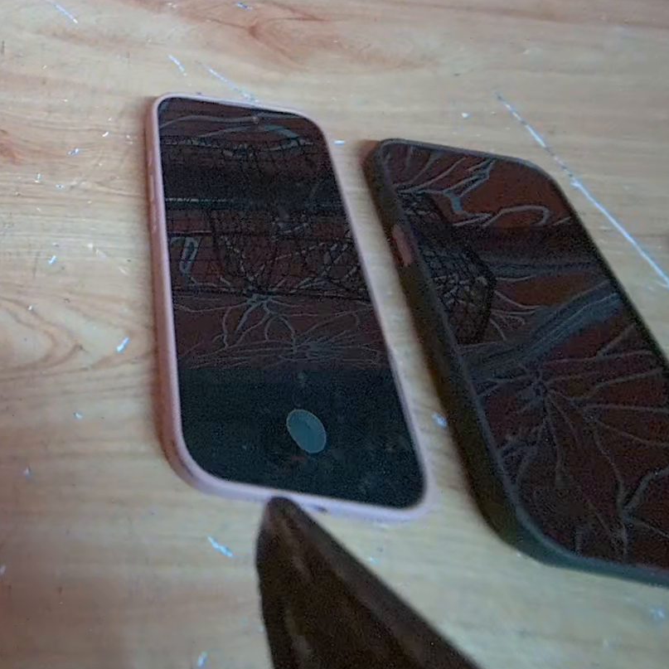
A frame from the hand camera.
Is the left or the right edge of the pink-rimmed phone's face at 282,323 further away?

right

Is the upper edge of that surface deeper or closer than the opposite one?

deeper

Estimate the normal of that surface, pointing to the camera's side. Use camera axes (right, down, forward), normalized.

[0.51, -0.45, -0.74]

